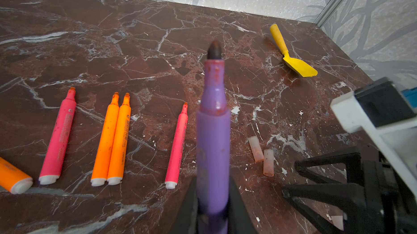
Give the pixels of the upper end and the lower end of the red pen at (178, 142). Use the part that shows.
(186, 102) and (169, 189)
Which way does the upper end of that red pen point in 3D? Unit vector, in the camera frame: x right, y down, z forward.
(0.07, -0.85, 0.51)
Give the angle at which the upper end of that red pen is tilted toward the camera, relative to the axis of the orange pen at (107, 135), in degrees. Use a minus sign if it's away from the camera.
0
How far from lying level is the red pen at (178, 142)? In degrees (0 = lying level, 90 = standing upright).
0 deg.
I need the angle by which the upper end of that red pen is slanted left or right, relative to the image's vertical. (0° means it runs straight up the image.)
11 deg right.
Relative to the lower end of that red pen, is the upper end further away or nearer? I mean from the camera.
Further away.
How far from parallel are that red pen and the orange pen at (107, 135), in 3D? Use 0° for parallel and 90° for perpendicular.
14 deg.
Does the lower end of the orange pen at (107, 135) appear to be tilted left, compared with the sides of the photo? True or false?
True.
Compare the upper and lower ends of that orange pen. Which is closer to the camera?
The lower end.
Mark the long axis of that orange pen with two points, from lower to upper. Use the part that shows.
(97, 186) and (116, 91)
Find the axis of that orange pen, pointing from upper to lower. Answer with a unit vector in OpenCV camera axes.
(0.17, 0.87, -0.47)
